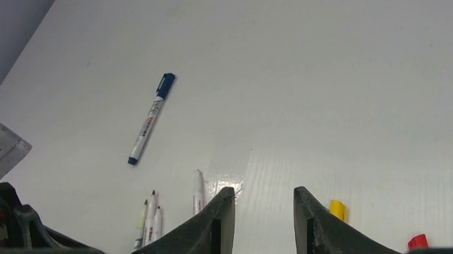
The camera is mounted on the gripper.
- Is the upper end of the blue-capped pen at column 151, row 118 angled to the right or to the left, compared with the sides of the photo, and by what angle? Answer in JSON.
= {"direction": "right", "degrees": 23}
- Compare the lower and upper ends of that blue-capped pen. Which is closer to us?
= lower
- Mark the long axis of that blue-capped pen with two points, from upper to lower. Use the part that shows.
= column 170, row 73 and column 131, row 164
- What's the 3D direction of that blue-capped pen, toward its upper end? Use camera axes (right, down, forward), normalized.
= (0.29, -0.86, 0.42)
